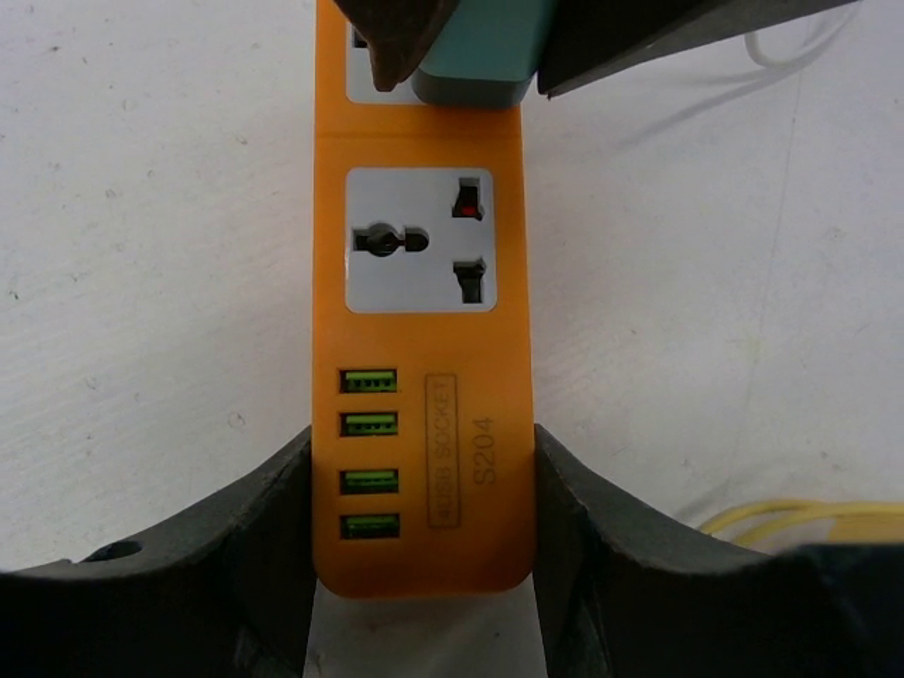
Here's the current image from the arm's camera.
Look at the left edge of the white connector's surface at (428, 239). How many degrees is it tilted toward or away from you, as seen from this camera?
toward me by 1°
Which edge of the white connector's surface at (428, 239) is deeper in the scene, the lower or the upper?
the upper edge
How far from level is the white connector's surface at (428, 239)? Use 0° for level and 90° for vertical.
14°
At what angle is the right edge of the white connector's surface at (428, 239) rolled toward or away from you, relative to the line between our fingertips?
away from me by 3°
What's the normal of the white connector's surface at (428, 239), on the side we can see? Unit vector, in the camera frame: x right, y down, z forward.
x=0.06, y=-0.10, z=-0.99
